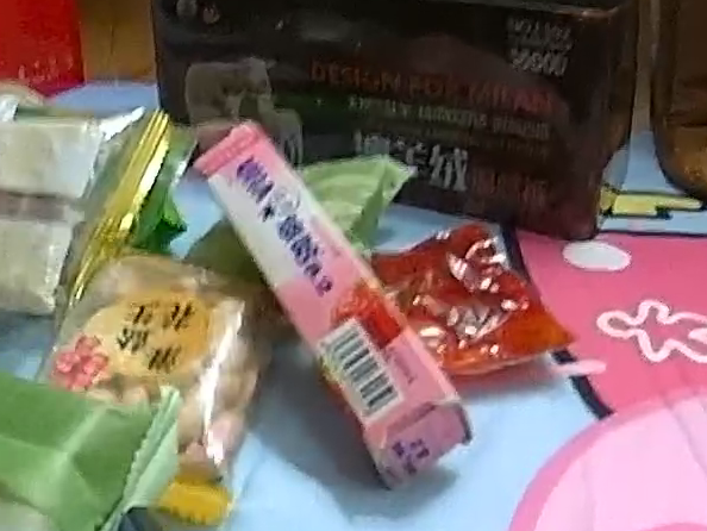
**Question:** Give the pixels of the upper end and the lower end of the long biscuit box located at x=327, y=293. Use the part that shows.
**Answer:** x=210, y=125 and x=435, y=465

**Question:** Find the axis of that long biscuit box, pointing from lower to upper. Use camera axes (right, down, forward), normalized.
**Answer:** (-0.46, -0.62, 0.63)

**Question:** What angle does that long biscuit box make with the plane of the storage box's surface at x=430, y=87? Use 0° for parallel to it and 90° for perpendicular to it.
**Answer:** 44 deg

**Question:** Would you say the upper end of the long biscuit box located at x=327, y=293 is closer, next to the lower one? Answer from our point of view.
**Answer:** no

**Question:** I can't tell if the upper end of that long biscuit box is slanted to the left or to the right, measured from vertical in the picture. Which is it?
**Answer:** left

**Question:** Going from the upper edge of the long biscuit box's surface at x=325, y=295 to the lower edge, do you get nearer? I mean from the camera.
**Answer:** yes

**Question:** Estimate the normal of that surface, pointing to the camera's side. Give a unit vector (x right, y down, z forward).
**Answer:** (-0.35, -0.53, -0.77)

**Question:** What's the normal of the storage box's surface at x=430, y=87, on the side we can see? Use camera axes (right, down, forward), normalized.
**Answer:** (-0.23, 0.36, -0.90)

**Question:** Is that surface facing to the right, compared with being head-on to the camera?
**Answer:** no

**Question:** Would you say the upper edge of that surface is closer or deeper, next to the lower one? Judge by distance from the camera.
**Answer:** closer

